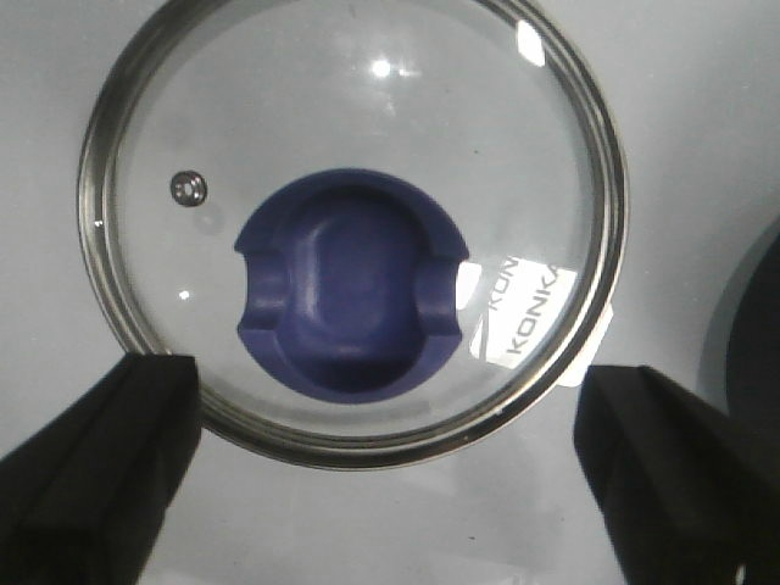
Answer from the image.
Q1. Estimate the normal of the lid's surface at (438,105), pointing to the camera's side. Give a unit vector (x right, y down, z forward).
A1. (0.05, 0.34, -0.94)

